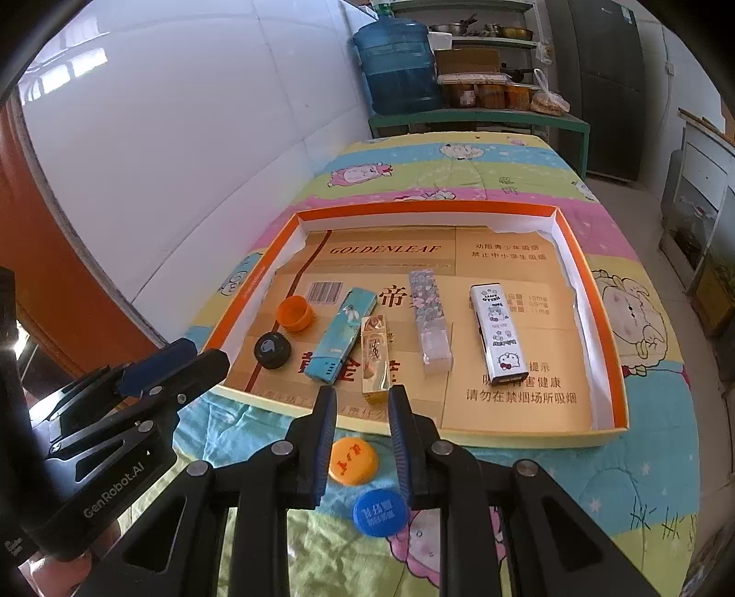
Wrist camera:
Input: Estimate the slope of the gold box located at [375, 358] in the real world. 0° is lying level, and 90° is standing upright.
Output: 0 degrees
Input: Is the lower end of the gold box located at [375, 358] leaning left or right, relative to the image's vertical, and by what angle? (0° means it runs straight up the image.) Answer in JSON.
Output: {"direction": "right", "degrees": 3}
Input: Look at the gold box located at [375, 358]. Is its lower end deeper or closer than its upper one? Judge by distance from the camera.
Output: Closer
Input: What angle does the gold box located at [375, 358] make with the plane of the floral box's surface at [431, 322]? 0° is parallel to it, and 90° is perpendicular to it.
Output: 4 degrees
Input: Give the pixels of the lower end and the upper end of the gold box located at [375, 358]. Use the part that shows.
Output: [377, 401] and [373, 315]
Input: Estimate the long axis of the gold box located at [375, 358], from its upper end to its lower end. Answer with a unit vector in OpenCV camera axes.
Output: x=0.02, y=0.70, z=-0.71
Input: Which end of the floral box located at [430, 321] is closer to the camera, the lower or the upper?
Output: Lower
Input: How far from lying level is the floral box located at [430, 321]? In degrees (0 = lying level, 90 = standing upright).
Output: 5 degrees
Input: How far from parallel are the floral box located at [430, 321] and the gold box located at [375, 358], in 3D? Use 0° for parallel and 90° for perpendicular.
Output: 5 degrees
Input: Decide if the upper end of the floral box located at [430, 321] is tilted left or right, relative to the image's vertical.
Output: Left
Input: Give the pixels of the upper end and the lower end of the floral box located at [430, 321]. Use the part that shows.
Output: [420, 269] and [438, 374]
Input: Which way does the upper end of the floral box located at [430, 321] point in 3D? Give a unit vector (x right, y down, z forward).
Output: x=-0.01, y=-0.76, z=0.65
